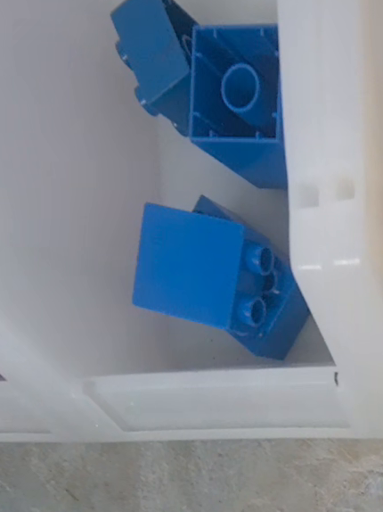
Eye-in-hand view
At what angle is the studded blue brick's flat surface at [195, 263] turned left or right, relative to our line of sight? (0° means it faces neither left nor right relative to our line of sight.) 35 deg left.
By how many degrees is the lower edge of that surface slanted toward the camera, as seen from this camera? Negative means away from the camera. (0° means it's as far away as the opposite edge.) 14
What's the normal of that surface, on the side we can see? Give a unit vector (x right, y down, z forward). (-0.57, -0.20, -0.80)
